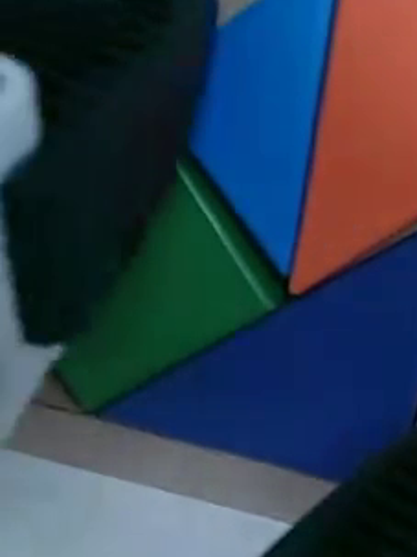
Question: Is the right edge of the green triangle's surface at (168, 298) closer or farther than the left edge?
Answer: Closer.

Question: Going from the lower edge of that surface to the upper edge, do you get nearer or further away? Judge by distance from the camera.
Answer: Nearer.

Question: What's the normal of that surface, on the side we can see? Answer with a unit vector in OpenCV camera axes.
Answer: x=-0.45, y=0.24, z=-0.86

